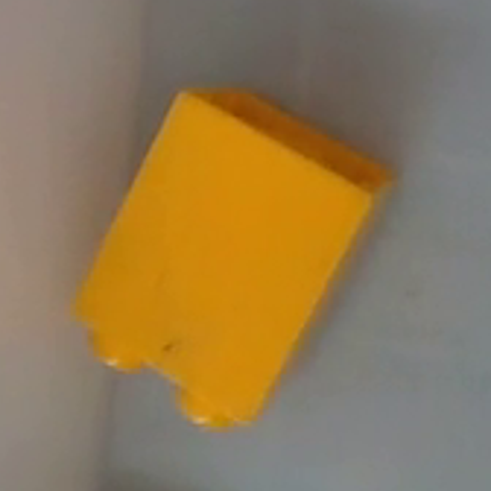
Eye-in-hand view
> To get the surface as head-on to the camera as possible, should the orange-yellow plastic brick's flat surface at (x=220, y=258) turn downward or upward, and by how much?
turn it 10 degrees upward
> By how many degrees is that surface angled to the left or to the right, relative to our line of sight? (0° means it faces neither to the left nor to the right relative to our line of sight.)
13 degrees to the left
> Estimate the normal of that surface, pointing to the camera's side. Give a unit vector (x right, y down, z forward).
[-0.21, 0.16, -0.97]
